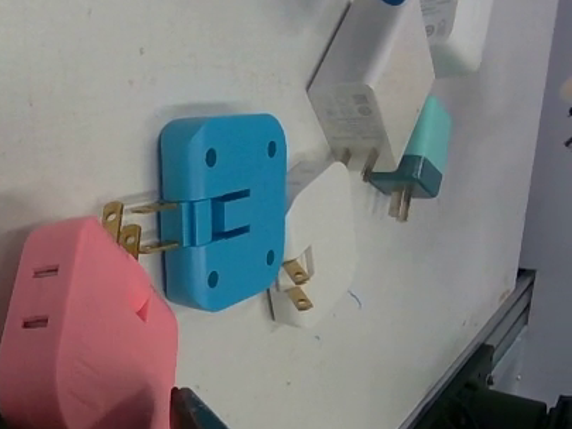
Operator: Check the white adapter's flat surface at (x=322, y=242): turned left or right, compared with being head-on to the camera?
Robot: Right.
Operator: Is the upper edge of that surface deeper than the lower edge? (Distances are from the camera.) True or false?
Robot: False.
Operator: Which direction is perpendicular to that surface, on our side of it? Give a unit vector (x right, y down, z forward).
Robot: [0.86, 0.09, -0.51]
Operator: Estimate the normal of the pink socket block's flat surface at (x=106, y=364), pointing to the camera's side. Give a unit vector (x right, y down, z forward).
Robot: [0.96, -0.14, -0.26]
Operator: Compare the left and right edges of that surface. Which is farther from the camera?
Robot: Right.
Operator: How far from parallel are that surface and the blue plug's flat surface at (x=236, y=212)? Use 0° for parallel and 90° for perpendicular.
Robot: 20°.
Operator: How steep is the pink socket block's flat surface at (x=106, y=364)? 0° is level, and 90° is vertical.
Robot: 19°.
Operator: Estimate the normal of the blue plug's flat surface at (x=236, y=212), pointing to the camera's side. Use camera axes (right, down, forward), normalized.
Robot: [0.86, 0.09, -0.51]
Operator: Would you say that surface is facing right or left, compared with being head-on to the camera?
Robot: Right.
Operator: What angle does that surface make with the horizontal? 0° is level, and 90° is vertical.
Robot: 1°.
